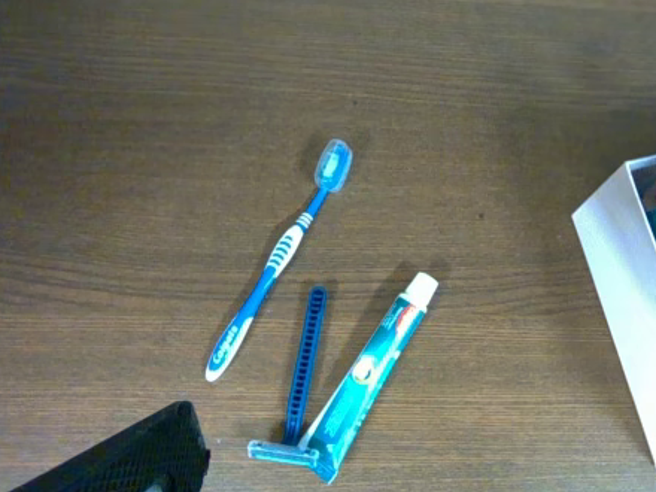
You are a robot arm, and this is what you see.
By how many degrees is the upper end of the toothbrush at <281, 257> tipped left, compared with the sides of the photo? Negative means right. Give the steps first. Ends: upper <350, 146>; lower <206, 379>
Result: -32
